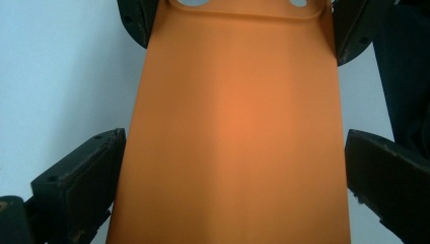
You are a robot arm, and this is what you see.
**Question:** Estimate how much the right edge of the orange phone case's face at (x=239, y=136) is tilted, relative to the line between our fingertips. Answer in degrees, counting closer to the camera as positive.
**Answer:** -1

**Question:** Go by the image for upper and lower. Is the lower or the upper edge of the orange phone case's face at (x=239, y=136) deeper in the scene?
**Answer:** upper

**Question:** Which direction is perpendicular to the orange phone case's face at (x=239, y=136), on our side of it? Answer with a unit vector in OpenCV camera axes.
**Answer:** (0.02, -0.26, -0.97)

